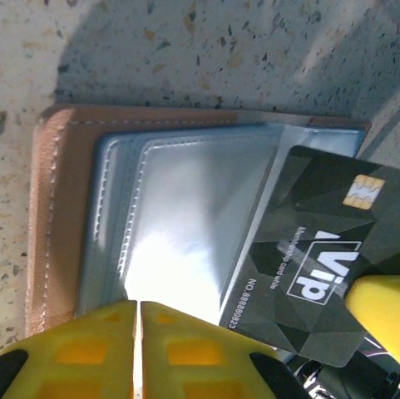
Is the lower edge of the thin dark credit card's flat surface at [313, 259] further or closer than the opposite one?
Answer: further
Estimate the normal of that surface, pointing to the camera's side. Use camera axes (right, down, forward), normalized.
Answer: [0.00, 0.32, -0.95]
